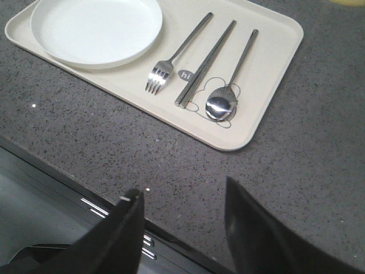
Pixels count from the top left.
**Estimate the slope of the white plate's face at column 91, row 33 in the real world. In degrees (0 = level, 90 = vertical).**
2 deg

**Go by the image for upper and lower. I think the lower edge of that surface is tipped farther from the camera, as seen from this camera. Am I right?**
no

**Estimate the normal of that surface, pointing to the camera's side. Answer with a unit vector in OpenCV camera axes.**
x=0.05, y=-0.48, z=-0.87

